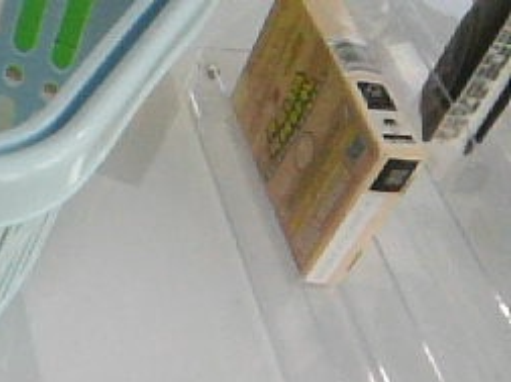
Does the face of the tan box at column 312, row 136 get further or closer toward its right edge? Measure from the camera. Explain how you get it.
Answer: Normal (right, down, forward): [-0.88, -0.11, -0.46]
Result: Closer.
